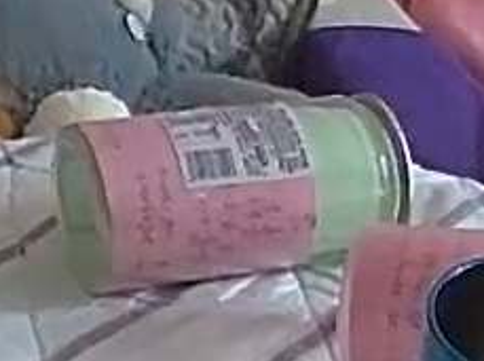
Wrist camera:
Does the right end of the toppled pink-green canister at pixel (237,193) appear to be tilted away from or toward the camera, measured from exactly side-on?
Away.

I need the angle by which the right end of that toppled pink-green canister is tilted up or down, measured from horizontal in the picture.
9° up.

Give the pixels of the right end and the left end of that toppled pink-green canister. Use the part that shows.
(414,167) and (59,222)

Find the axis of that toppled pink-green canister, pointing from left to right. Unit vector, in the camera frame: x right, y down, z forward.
(0.91, -0.15, 0.38)

